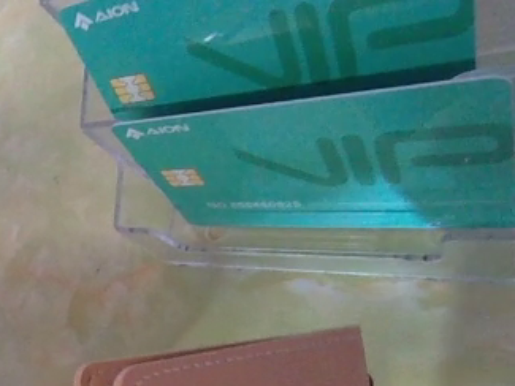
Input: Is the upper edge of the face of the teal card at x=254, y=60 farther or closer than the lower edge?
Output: Closer.
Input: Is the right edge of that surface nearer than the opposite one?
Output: Yes.
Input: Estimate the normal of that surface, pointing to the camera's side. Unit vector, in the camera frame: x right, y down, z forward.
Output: (-0.28, 0.73, -0.62)
